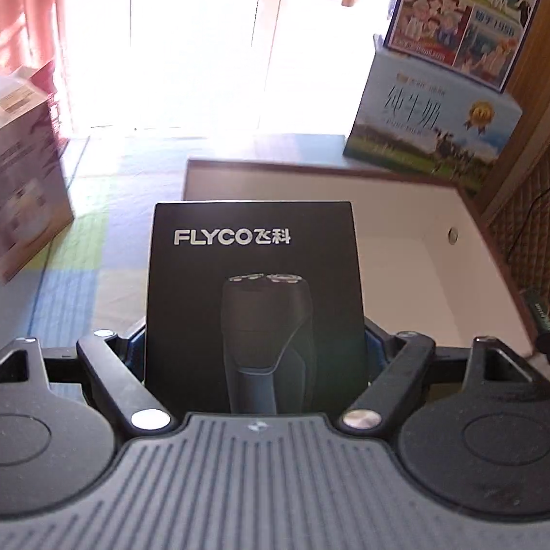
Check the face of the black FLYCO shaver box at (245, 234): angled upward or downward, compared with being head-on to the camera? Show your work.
Normal (right, down, forward): [0.07, -0.26, -0.96]
Result: up
